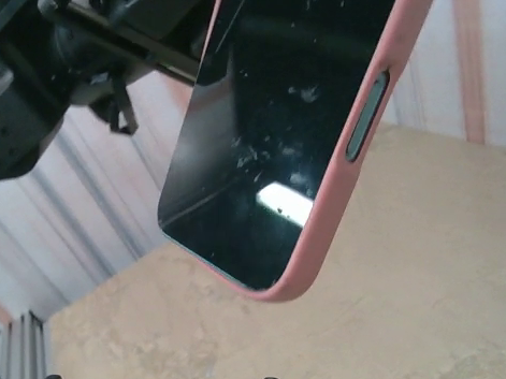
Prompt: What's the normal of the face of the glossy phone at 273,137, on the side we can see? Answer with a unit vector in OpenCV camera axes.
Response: x=-0.69, y=-0.20, z=-0.69

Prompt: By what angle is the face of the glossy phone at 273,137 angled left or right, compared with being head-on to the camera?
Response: 44° left

